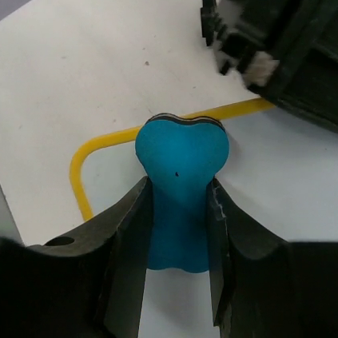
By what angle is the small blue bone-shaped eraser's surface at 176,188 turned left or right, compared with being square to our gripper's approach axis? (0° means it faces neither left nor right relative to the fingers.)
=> 2 deg right.
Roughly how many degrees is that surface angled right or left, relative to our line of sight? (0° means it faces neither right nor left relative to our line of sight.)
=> 2 deg left.
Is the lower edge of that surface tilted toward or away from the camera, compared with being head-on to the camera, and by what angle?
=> 24 deg away from the camera.
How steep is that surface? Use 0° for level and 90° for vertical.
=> 45 deg.
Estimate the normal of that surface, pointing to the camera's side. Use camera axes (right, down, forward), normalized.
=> x=-0.05, y=0.35, z=-0.94
